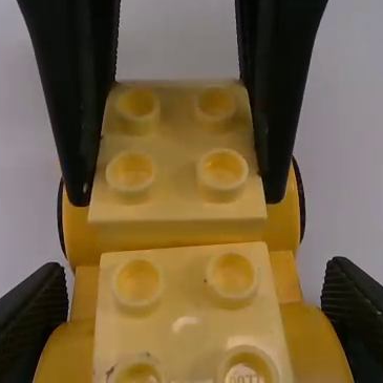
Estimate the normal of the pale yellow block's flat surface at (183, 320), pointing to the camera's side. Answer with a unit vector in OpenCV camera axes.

[0.01, -0.55, -0.84]

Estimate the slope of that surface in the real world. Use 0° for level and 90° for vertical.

2 degrees

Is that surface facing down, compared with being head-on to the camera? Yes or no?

no

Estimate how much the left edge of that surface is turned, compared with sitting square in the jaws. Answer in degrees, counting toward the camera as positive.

1

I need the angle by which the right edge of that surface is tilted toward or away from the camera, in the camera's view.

0 degrees

